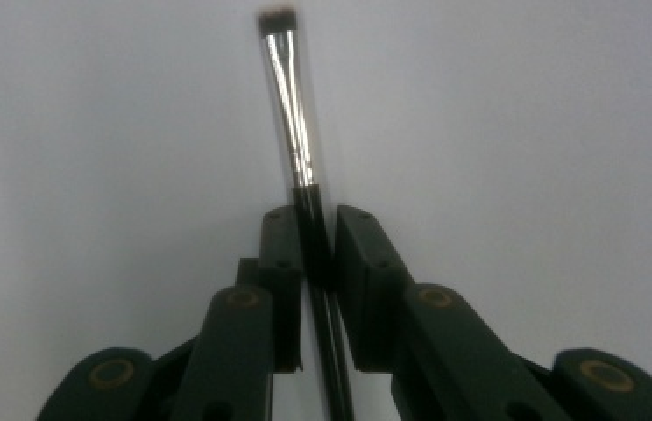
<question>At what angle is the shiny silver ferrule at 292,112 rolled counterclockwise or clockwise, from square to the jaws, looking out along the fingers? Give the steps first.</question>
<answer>Ends: upper 278,32; lower 305,185
Axis, lower to upper (right, down, forward): [-0.16, -0.97, -0.17]
Fingers: [-0.12, -0.31, 0.94]
Result: 11° CCW</answer>
